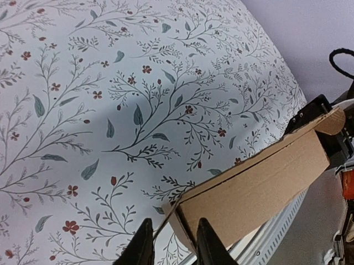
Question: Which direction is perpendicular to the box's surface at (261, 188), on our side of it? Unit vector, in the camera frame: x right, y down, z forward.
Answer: [0.18, -0.36, -0.92]

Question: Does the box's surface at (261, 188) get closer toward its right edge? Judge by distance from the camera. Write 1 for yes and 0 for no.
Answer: 0

